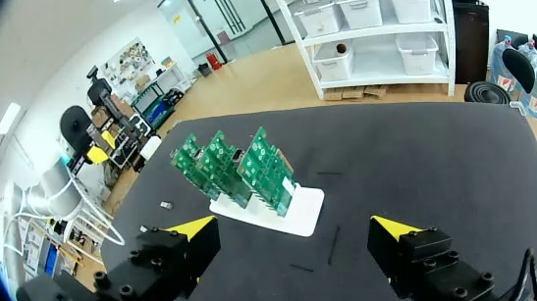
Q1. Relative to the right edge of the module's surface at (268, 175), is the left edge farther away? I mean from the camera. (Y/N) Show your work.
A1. Normal (right, down, forward): [0.81, 0.04, -0.59]
Result: N

